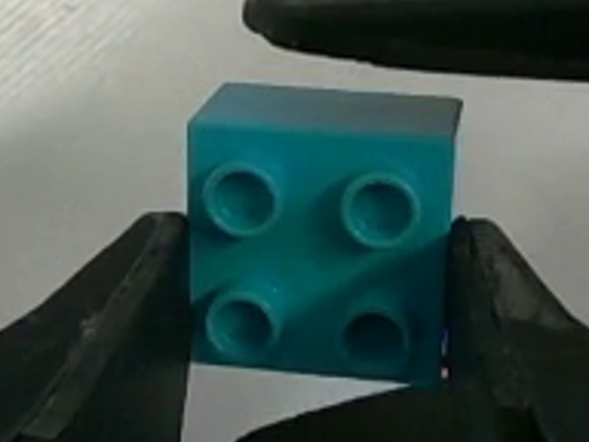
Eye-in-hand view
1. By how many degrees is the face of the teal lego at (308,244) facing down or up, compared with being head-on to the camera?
18° down.
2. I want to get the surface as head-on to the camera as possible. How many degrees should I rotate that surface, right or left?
Turn it 9° right.
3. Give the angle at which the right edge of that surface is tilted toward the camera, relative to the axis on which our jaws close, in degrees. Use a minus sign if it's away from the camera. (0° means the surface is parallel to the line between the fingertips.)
6
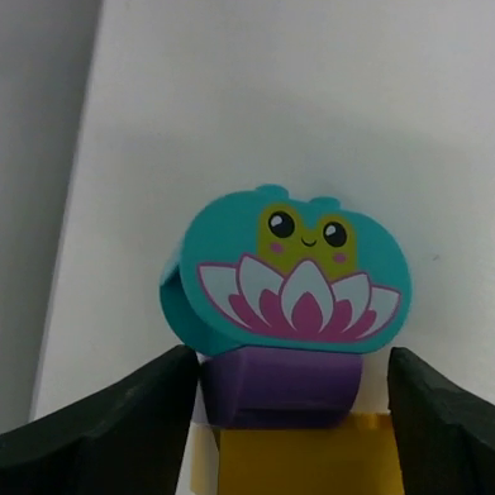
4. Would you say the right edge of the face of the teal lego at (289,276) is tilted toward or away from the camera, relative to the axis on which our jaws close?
Away.
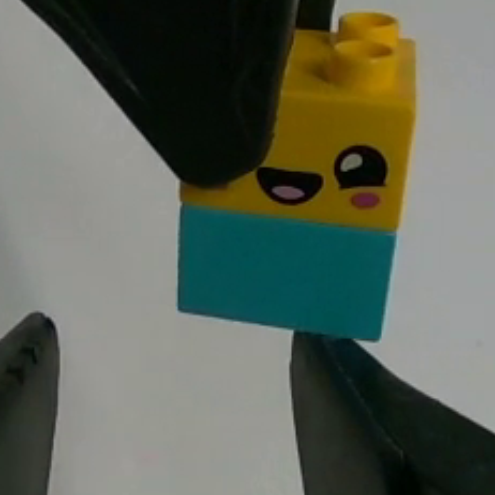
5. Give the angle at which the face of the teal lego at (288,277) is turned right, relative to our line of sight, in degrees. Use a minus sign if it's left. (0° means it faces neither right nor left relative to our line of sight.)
-6
